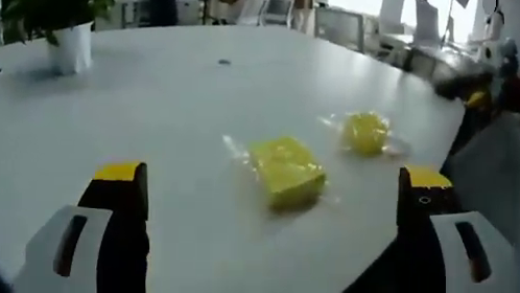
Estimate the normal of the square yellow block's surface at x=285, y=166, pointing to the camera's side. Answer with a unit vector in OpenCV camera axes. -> (0.09, -0.72, -0.68)
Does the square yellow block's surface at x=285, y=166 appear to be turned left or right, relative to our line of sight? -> Right.
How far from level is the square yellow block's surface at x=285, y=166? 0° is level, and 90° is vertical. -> 2 degrees.
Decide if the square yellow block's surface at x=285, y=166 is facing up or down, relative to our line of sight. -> Up.
